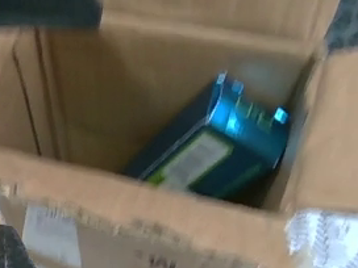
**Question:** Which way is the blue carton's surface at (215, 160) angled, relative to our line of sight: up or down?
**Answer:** down

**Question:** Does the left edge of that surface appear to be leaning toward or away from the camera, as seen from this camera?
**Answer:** away from the camera

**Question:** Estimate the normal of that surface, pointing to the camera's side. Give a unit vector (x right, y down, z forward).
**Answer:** (-0.22, 0.71, -0.67)

